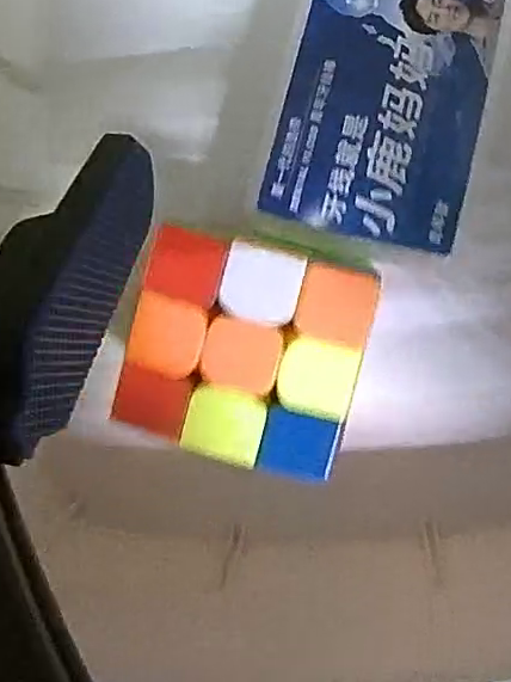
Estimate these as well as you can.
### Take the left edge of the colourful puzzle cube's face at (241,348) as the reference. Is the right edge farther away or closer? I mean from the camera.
closer

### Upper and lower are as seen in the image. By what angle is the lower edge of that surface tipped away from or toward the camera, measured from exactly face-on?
9° away

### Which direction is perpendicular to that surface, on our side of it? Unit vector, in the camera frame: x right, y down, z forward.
(-0.12, 0.15, -0.98)

